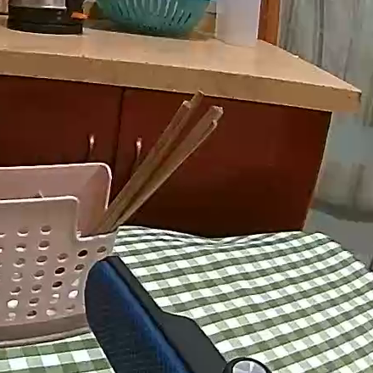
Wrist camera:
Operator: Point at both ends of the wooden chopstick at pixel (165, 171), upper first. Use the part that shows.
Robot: (220, 106) and (107, 233)
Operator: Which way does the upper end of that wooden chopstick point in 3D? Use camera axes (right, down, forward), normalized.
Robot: [0.65, -0.66, -0.37]
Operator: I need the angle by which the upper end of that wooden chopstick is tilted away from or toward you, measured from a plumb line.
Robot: 6 degrees toward
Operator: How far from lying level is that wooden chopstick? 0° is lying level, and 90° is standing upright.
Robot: 59 degrees
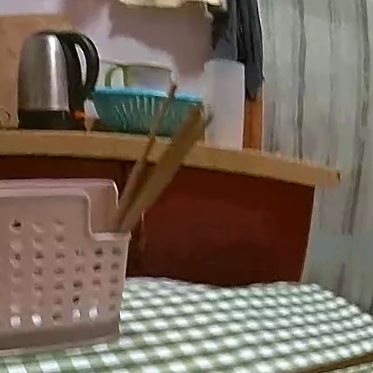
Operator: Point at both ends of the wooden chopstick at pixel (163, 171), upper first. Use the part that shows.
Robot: (206, 110) and (118, 231)
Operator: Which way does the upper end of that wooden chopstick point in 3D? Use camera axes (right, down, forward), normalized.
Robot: [0.61, -0.77, -0.17]
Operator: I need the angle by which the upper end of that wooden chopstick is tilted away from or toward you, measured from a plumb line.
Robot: 8 degrees toward
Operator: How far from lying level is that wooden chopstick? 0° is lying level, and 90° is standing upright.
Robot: 58 degrees
